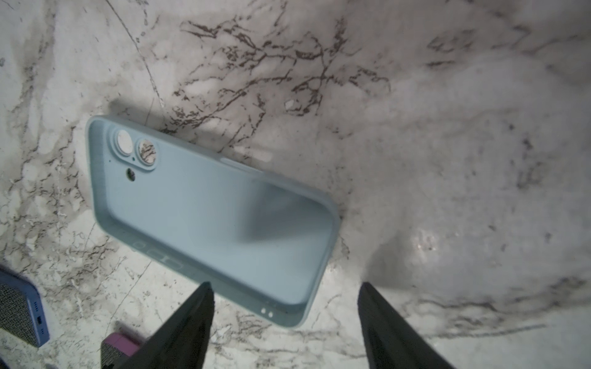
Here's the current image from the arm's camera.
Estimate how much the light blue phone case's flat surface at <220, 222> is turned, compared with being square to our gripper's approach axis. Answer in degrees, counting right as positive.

-17

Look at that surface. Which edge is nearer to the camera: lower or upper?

upper

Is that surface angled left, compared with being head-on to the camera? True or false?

true

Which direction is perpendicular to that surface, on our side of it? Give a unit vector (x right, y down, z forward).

[-0.24, 0.25, -0.94]

